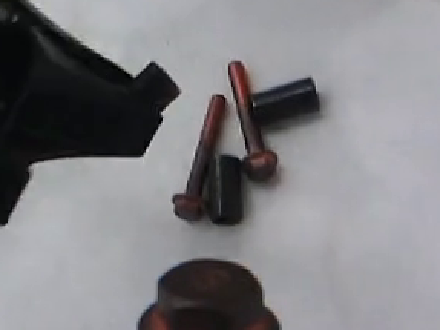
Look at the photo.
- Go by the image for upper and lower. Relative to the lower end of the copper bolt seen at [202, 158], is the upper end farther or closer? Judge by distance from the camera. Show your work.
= Ends: upper [221, 95]; lower [185, 220]
Axis, lower to upper (right, down, forward): [0.24, -0.87, 0.43]
Result: farther
